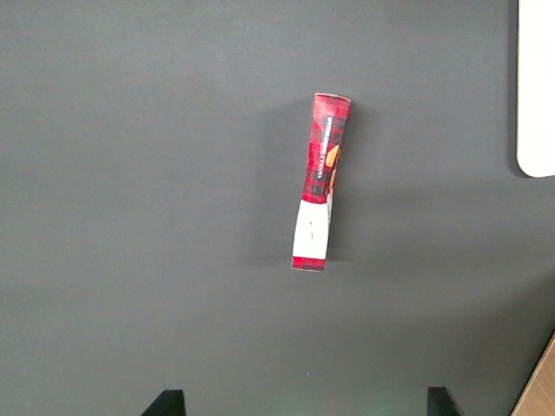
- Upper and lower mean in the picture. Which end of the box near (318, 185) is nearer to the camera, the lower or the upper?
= Upper.
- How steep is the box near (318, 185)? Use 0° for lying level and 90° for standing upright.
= 3°.
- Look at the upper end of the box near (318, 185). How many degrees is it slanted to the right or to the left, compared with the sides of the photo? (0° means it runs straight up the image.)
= Right by 8°.
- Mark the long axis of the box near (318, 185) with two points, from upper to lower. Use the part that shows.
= (331, 94) and (306, 270)
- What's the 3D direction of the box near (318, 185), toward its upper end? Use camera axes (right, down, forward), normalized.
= [0.12, -0.97, -0.22]
